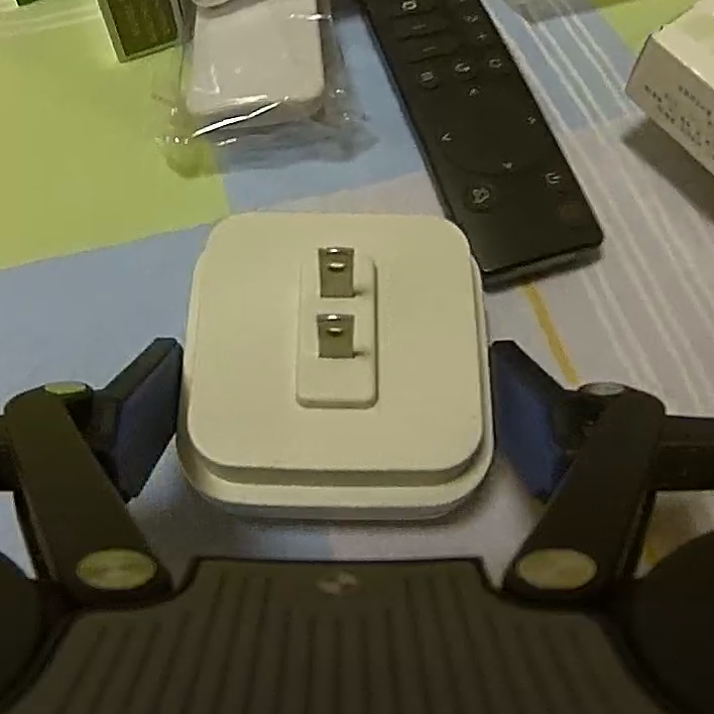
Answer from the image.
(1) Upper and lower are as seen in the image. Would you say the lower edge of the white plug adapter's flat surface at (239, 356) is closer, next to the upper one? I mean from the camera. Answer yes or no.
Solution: yes
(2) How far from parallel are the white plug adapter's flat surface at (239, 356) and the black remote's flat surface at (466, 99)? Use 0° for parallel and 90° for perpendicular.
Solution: 3 degrees
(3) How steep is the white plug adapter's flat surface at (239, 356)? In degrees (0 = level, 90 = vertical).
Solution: 2 degrees
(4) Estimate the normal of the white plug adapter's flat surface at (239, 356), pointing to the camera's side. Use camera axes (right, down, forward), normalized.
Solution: [0.03, -0.37, -0.93]
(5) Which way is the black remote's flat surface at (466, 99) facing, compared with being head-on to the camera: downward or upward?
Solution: up
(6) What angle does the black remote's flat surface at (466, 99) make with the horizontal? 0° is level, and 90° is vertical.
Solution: 1 degree
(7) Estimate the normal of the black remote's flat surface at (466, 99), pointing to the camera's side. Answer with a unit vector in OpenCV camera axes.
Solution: [0.02, -0.33, -0.94]
